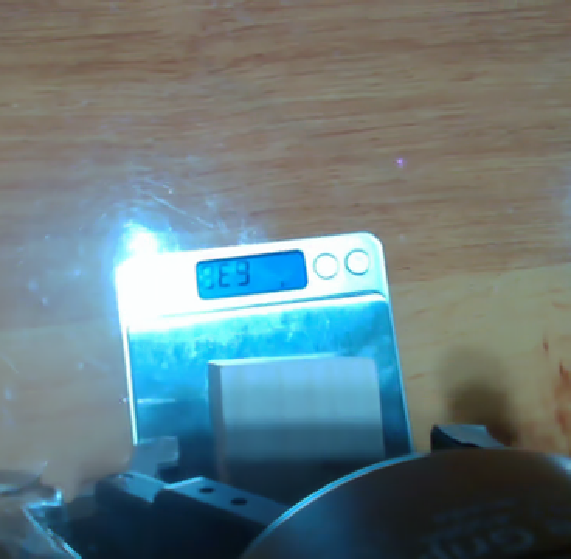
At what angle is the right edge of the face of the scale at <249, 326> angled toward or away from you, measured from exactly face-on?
5° away from me
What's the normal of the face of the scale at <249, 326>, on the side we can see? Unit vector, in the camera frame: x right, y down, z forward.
x=0.14, y=-0.19, z=-0.97
